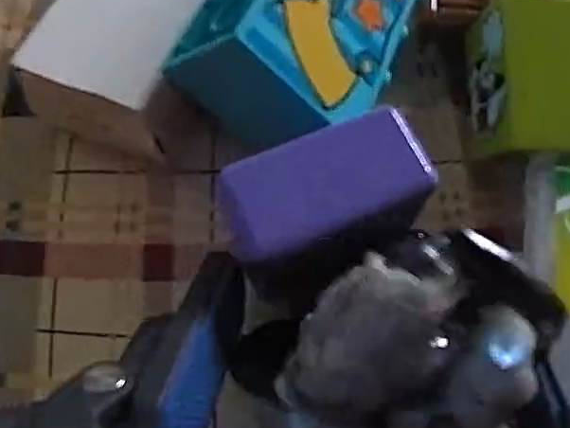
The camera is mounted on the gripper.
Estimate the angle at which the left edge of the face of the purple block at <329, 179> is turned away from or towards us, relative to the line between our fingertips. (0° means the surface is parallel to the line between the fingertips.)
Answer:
towards by 8°
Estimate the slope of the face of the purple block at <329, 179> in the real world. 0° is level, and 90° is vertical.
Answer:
5°
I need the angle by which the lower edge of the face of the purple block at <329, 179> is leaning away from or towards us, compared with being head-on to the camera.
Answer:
towards by 21°
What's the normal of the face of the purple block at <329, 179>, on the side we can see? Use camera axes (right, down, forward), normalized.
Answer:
x=0.03, y=-0.31, z=-0.95
